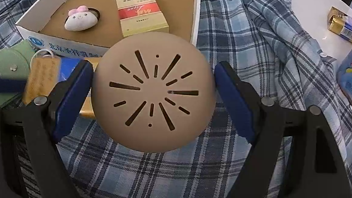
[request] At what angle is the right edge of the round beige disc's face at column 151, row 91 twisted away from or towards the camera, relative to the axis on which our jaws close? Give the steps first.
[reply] Normal (right, down, forward): [0.12, -0.07, -0.99]
Line between the fingertips: [0.99, -0.03, 0.13]
Result: 0 degrees
